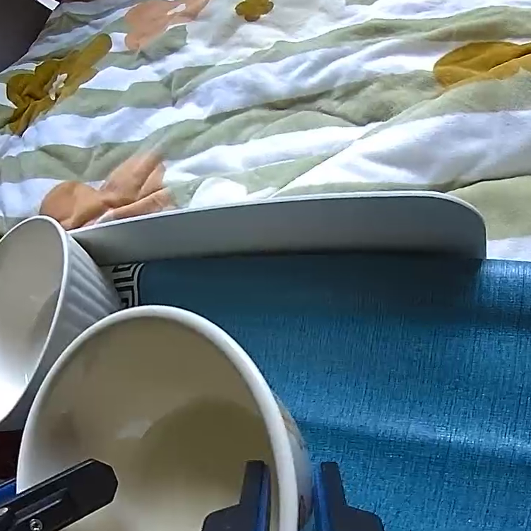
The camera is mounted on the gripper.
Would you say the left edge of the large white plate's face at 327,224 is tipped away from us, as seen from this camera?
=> Yes.
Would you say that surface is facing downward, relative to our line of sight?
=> Yes.
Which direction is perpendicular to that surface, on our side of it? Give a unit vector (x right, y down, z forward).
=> (-0.28, 0.81, -0.52)
